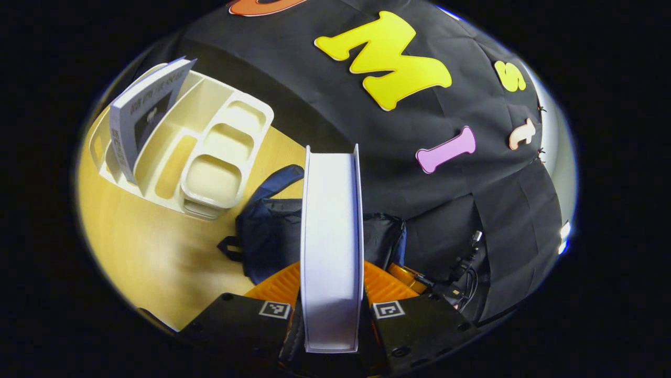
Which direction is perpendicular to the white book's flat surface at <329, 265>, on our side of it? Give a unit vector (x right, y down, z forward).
(0.05, -0.42, -0.91)
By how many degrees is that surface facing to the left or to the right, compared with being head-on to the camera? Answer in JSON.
{"direction": "right", "degrees": 1}
